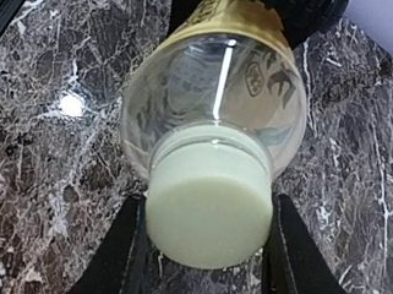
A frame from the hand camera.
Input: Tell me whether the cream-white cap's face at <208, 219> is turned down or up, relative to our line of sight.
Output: Down.
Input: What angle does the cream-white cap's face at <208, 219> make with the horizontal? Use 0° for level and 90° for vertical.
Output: 52 degrees.
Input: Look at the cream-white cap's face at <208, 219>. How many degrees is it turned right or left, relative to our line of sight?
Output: Left by 1 degree.
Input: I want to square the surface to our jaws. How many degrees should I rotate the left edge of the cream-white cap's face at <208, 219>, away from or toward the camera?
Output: Turn it toward the camera by 1 degree.
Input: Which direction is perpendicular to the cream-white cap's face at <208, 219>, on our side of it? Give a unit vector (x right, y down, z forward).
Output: x=-0.04, y=0.42, z=-0.91
